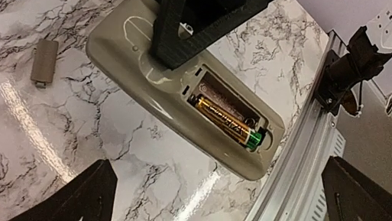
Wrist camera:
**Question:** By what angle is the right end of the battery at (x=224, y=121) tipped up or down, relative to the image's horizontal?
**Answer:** down by 36°

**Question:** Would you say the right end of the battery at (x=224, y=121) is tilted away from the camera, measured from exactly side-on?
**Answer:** yes

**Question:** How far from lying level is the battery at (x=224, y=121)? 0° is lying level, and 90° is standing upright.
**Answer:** 4°

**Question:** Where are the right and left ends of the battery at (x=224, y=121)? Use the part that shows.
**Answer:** (x=258, y=145) and (x=191, y=96)

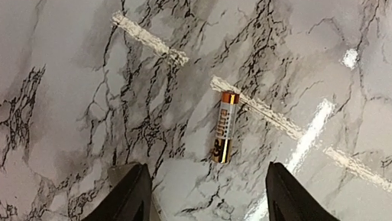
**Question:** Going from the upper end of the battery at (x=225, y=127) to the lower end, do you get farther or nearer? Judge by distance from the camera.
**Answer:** farther

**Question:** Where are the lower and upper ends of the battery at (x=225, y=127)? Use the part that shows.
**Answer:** (x=219, y=163) and (x=231, y=92)

